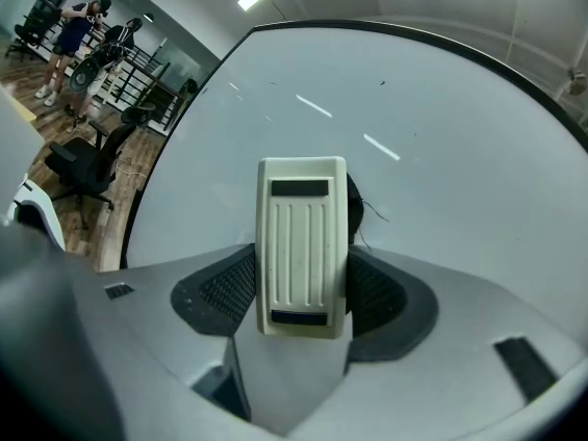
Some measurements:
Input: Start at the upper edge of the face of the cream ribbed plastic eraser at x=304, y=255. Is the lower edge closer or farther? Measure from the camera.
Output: Farther.
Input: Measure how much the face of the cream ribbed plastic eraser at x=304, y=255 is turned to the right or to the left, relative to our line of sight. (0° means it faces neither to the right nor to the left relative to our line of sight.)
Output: 2 degrees left.
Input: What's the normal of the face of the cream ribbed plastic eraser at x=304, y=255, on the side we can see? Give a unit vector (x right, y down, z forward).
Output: [-0.10, 0.10, -0.99]
